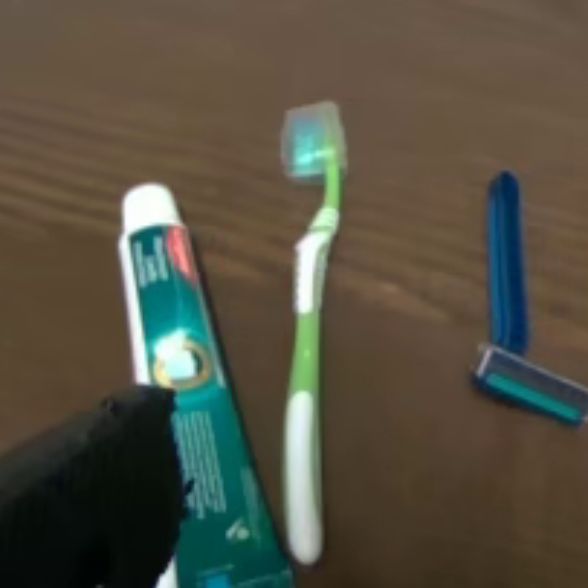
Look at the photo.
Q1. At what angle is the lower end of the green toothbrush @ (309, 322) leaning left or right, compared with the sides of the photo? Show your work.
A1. Ends: lower (295, 564); upper (323, 102)
Result: Left by 3 degrees.

